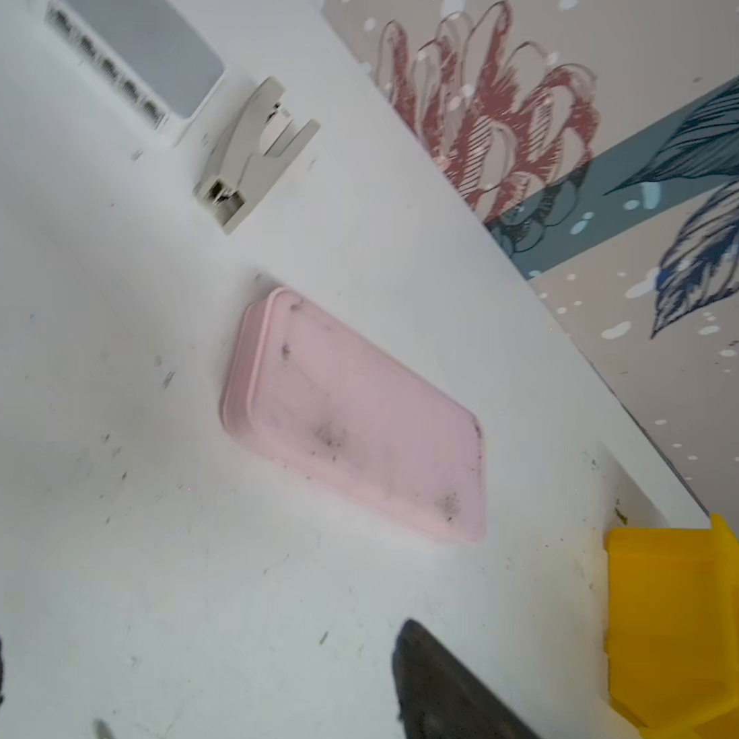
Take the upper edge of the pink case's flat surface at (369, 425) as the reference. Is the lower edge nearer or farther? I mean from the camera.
Nearer
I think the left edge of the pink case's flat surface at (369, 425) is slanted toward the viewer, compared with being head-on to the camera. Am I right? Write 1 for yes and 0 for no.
1
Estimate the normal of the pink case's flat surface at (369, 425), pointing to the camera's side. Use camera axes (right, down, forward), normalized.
[0.76, -0.26, -0.60]
